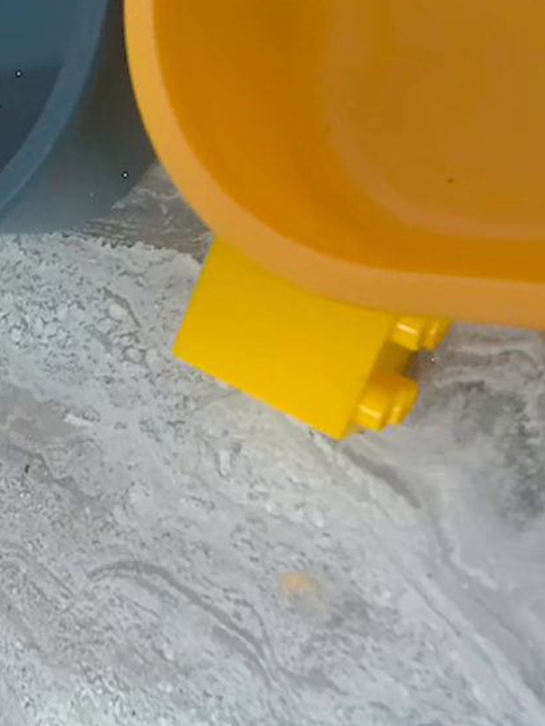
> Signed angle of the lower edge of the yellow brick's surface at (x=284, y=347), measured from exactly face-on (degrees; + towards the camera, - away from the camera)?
-1
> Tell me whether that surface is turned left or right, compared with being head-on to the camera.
Left.
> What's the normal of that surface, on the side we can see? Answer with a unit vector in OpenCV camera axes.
x=-0.32, y=0.03, z=-0.95
